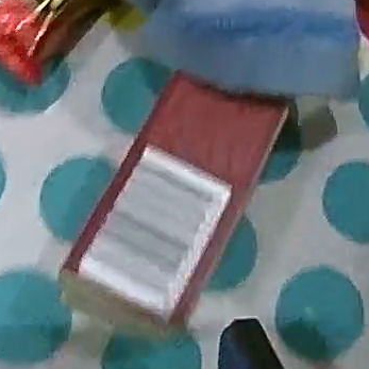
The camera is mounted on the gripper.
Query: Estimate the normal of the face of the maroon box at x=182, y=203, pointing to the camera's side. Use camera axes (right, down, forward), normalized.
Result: x=0.15, y=-0.34, z=-0.93
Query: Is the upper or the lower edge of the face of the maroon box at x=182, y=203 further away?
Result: The upper edge.
